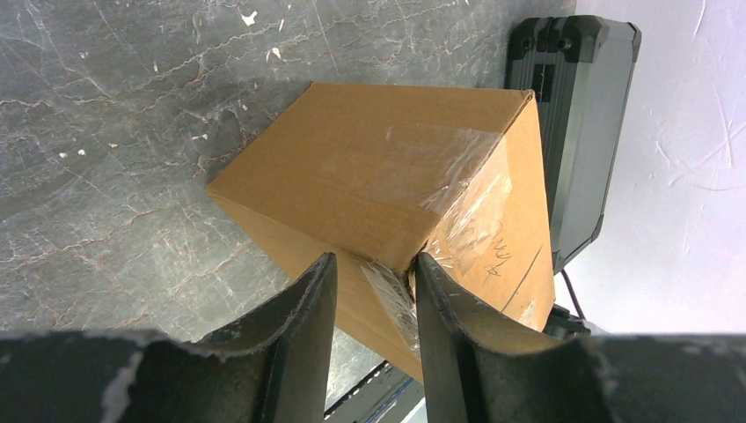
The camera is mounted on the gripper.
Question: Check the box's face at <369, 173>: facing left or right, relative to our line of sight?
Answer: left

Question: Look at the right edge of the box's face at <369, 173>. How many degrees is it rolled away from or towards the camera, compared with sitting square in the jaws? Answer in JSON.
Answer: {"direction": "towards", "degrees": 22}

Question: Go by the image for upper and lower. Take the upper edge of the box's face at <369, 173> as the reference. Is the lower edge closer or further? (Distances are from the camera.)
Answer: closer

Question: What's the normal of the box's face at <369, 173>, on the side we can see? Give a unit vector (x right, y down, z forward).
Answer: x=-0.38, y=-0.63, z=-0.68

